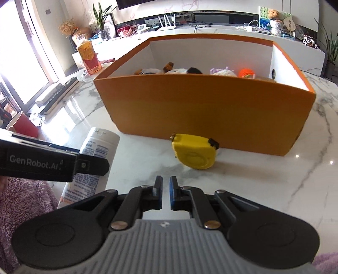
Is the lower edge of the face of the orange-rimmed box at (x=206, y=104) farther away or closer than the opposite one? Farther away
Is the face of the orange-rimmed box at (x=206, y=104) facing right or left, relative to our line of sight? Left
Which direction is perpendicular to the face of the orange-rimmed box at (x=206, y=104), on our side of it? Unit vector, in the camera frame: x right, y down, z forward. [-0.31, 0.75, -0.59]
